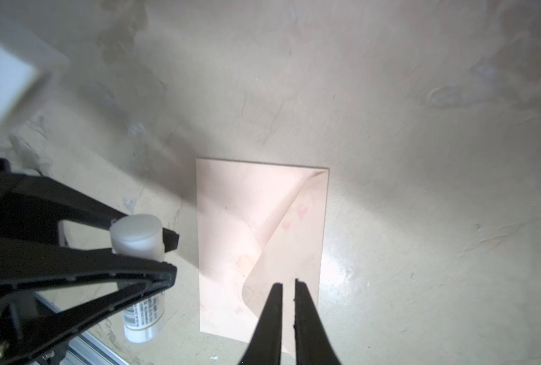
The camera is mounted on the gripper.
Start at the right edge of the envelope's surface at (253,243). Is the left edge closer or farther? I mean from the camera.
Farther
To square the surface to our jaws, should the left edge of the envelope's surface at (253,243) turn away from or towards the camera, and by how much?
Turn it 13 degrees towards the camera
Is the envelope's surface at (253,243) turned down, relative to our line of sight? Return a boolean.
True
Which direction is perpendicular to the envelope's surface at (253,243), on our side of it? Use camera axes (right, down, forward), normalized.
[-0.30, 0.19, -0.94]
